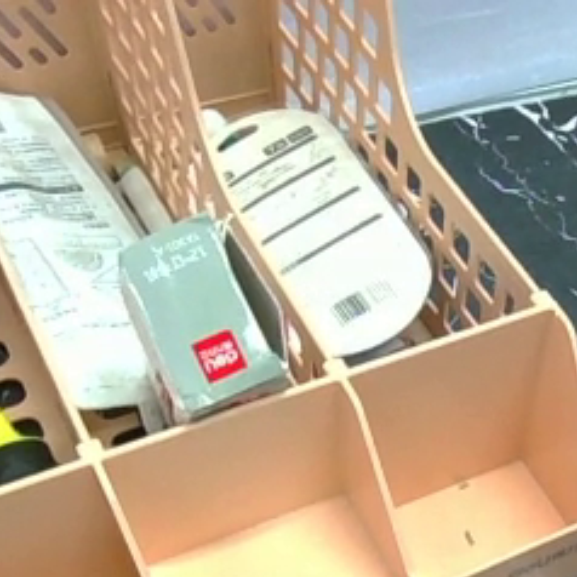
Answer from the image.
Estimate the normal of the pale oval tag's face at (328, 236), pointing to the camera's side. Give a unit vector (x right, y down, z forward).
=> (-0.37, -0.64, -0.67)
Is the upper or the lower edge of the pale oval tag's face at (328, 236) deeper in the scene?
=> Upper.
